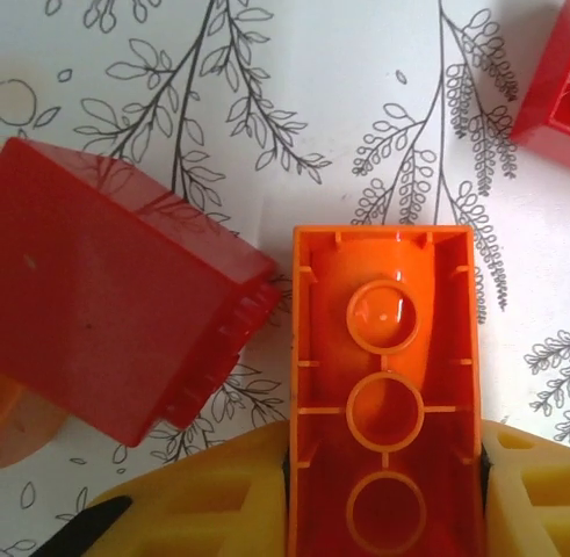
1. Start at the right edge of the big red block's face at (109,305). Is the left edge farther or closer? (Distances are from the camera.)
farther
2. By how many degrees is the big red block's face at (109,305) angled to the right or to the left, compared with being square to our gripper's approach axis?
3 degrees to the right
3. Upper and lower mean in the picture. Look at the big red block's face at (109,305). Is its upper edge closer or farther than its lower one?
closer
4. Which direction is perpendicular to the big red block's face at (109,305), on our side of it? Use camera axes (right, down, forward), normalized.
(-0.15, 0.14, -0.98)
